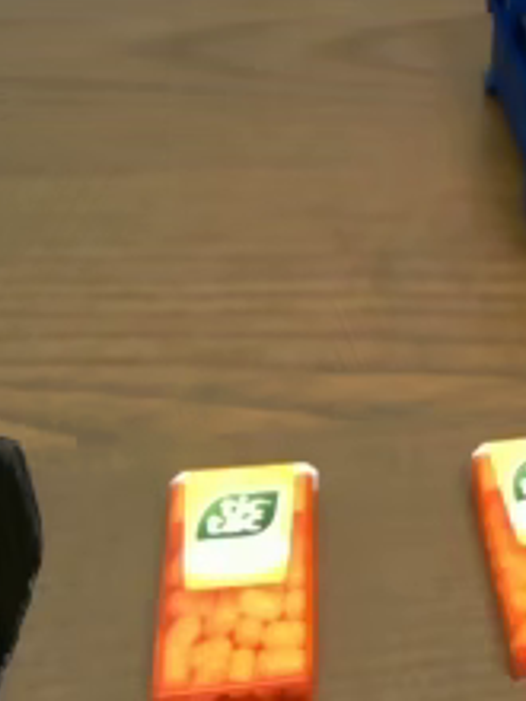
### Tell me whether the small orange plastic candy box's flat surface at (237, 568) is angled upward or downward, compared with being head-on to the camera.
up

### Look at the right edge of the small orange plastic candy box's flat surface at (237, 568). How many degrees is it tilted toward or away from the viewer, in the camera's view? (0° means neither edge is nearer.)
7° toward

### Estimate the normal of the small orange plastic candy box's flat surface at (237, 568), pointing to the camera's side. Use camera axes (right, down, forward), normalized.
[-0.08, -0.67, -0.74]

